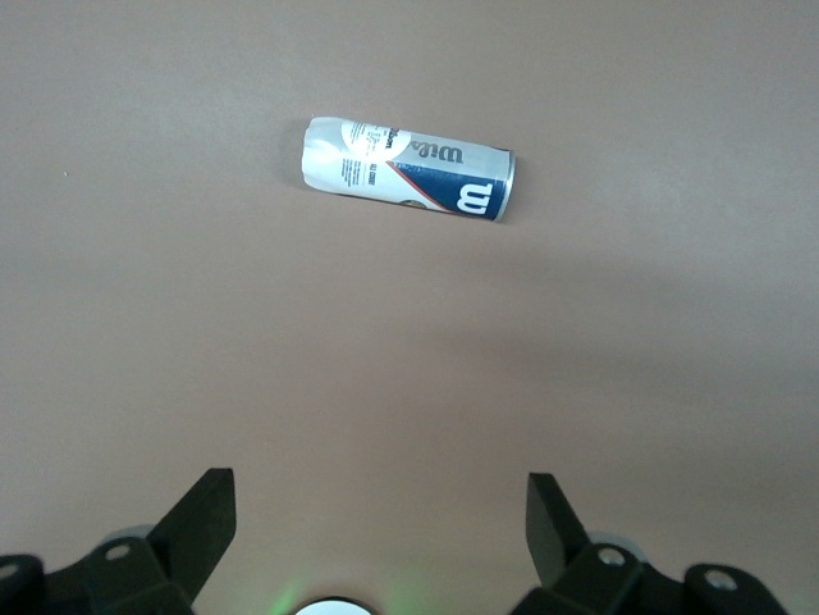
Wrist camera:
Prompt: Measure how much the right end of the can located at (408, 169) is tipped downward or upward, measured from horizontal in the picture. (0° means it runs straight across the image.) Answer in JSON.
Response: {"direction": "down", "degrees": 13}

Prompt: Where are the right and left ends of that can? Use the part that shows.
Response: (510, 193) and (304, 144)

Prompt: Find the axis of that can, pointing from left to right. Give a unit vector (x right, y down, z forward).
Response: (0.98, 0.22, 0.04)

